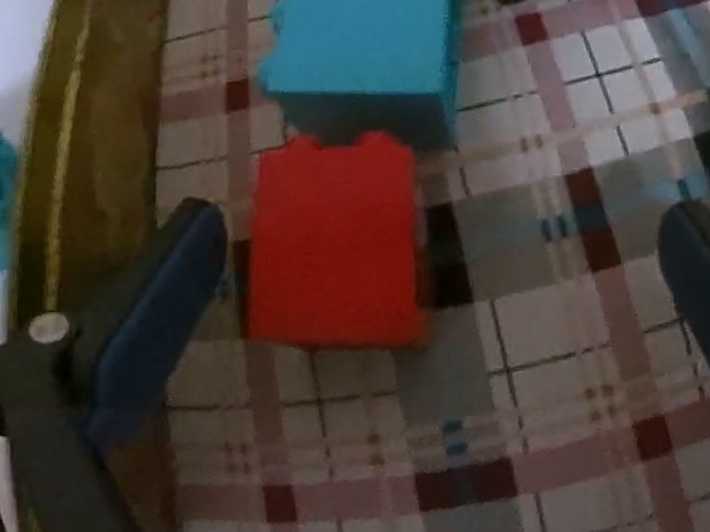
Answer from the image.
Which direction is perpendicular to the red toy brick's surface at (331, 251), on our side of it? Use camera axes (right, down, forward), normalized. [-0.24, -0.17, -0.96]
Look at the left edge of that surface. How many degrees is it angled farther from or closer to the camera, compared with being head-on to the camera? Farther by 16 deg.
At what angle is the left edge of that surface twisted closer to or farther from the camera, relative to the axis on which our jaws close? Farther by 7 deg.
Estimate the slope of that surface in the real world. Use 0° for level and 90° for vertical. 2 deg.
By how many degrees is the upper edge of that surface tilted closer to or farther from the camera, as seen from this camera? Farther by 12 deg.
